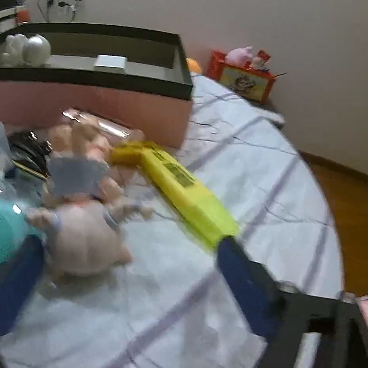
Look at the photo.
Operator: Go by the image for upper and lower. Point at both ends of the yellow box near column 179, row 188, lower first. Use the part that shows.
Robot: column 231, row 242 and column 126, row 134
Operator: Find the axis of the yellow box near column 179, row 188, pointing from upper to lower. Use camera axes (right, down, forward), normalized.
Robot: x=0.63, y=0.63, z=-0.45
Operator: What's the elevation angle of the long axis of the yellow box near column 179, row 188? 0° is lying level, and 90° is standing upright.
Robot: 2°.
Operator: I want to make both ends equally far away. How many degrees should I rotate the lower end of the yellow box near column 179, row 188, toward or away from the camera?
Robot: Turn it away from the camera by 30°.
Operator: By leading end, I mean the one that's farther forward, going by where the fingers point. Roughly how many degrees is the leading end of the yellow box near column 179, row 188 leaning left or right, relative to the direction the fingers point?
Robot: Left by 35°.
